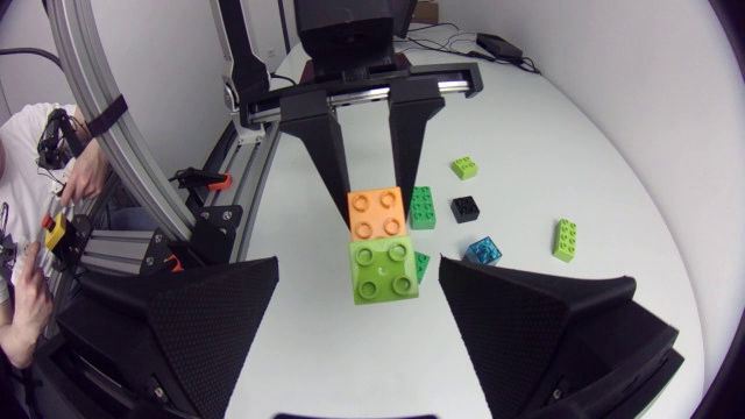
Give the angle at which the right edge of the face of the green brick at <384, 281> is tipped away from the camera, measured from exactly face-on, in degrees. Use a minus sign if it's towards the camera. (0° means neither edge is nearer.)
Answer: 4
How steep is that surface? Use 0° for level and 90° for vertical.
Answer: 23°
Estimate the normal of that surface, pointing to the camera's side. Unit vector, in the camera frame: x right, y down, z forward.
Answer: x=0.02, y=-0.28, z=-0.96
